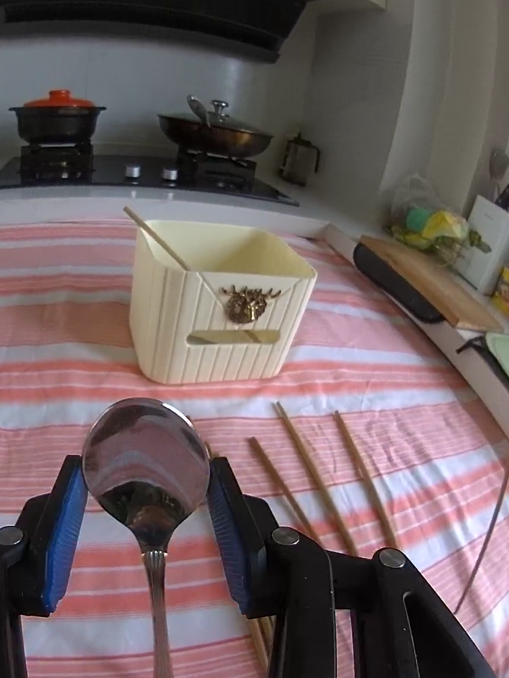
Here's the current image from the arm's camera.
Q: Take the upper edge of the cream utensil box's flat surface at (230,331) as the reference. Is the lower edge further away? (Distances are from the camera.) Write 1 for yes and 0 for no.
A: 1
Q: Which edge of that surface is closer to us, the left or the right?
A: left
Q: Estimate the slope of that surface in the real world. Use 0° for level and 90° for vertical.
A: 89°
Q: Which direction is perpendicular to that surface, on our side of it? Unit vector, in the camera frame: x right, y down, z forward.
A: x=0.38, y=0.61, z=-0.70
